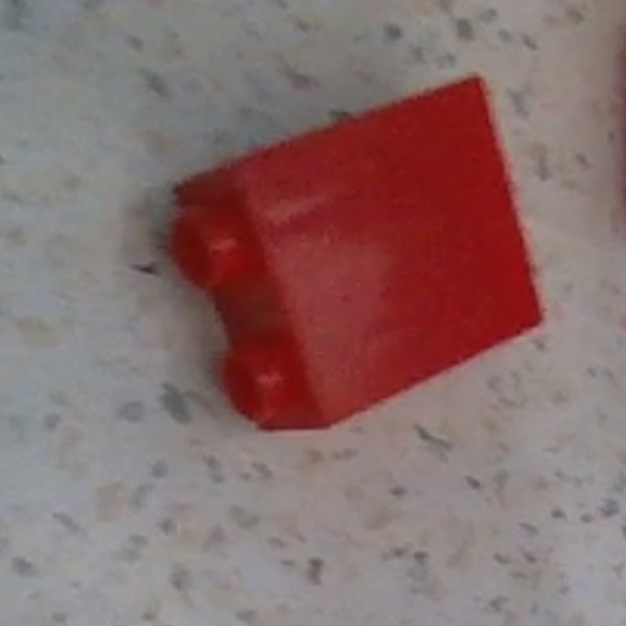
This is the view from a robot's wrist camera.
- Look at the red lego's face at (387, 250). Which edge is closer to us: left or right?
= Left.
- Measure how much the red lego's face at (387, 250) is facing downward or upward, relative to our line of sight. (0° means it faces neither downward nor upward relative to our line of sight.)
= Up by 9 deg.
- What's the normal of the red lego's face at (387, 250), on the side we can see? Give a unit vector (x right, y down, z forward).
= x=0.51, y=-0.10, z=-0.85
